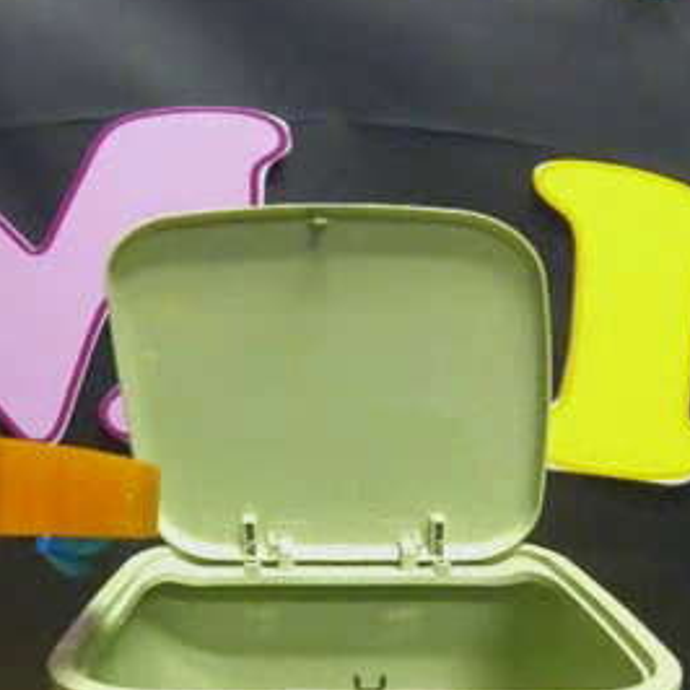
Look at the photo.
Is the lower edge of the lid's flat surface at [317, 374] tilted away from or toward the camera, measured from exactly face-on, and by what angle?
away by 6 deg
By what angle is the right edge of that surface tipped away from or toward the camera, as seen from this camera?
0 deg
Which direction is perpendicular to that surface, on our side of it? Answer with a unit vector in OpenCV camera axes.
[0.03, 0.06, -1.00]
